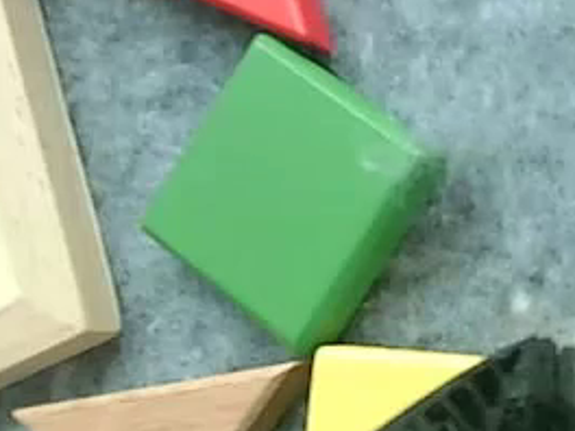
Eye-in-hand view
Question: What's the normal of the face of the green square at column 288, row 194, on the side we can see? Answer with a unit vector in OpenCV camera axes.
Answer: [-0.56, -0.09, -0.82]

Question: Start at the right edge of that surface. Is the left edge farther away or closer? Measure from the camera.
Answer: Farther away

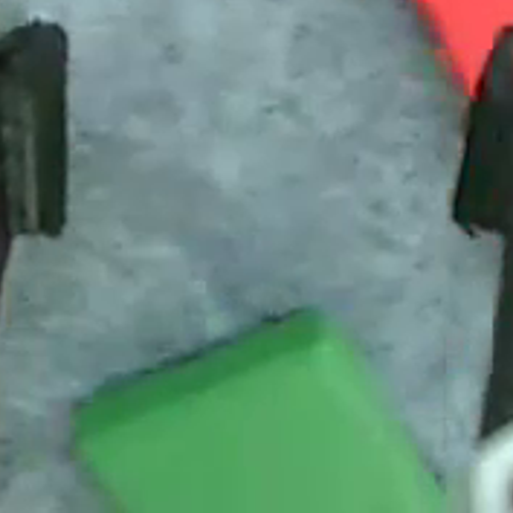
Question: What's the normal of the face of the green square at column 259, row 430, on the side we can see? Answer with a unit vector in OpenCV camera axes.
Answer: [-0.04, 0.54, -0.84]

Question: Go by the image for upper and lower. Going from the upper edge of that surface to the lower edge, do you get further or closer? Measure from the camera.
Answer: Further

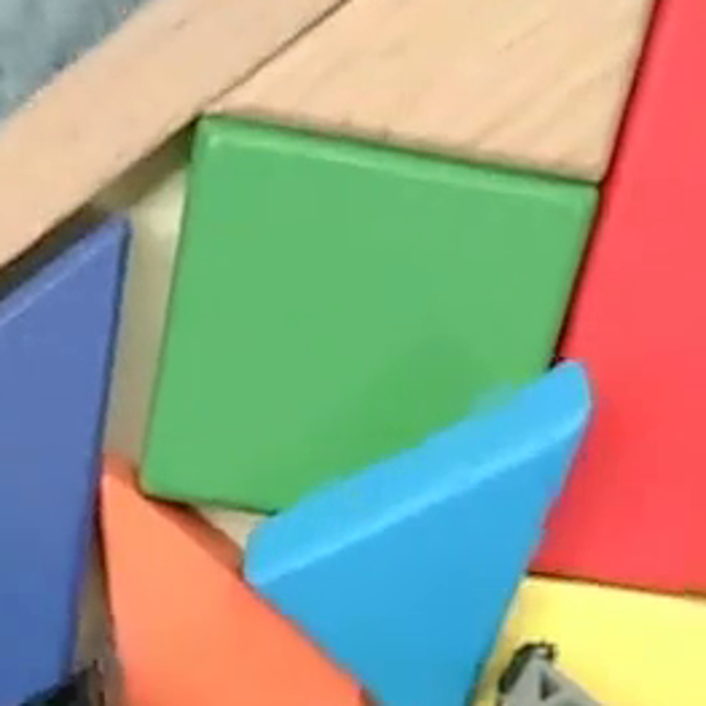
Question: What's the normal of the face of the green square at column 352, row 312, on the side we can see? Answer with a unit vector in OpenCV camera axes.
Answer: [0.08, 0.23, -0.97]

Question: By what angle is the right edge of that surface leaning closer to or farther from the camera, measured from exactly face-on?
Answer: Farther by 5 deg

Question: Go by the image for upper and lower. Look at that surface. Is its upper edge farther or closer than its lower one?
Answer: Closer

